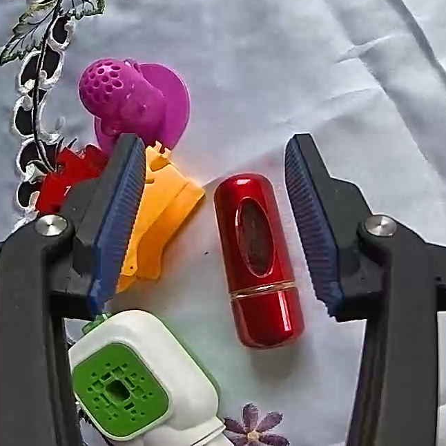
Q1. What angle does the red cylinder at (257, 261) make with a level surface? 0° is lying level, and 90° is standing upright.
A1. 4°.

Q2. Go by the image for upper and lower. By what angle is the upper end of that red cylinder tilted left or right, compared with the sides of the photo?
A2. Left by 10°.

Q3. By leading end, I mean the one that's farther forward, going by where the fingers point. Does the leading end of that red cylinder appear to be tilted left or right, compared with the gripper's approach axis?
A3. Left.

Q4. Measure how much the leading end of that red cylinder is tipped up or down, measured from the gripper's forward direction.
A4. Up by 36°.

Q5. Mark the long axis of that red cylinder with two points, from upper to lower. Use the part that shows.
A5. (241, 174) and (272, 347)

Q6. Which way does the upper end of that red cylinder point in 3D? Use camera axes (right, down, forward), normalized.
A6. (-0.14, -0.97, 0.22)

